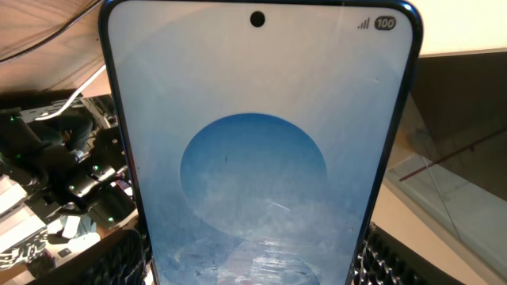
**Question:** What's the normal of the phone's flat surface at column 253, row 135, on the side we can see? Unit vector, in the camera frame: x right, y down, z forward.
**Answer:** [-0.06, 0.40, -0.92]

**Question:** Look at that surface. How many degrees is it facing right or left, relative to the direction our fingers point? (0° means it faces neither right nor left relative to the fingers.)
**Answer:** 3 degrees left

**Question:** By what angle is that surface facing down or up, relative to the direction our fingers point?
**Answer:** 3 degrees up

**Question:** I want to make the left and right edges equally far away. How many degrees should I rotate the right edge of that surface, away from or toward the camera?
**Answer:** turn it 3 degrees away from the camera

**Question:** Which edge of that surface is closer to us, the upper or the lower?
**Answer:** upper

